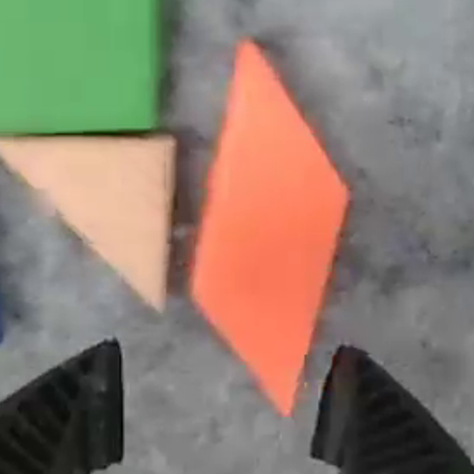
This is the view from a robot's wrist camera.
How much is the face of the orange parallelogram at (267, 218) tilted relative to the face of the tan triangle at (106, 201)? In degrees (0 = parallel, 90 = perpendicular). 3 degrees.
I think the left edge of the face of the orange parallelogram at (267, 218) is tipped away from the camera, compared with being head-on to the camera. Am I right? No.
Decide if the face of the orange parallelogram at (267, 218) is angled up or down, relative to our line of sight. Down.
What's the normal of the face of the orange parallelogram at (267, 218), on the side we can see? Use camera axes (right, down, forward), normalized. (0.17, 0.32, -0.93)
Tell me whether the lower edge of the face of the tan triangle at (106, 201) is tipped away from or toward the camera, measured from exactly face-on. Away.
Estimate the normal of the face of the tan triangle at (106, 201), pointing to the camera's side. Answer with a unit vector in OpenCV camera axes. (0.13, 0.36, -0.92)
